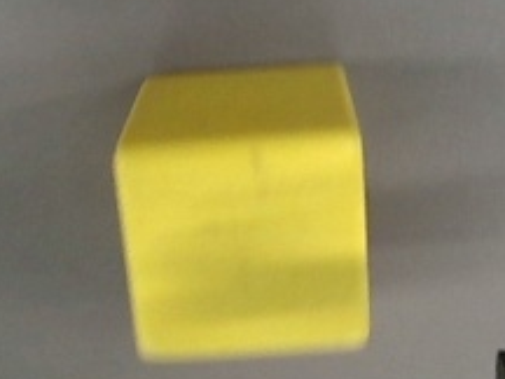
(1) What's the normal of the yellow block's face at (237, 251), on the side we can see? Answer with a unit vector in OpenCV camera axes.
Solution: (-0.03, 0.41, -0.91)
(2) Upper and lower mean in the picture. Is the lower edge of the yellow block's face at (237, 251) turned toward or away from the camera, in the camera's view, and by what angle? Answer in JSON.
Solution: {"direction": "away", "degrees": 28}
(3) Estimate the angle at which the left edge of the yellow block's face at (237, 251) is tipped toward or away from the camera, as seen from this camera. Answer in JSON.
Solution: {"direction": "away", "degrees": 3}
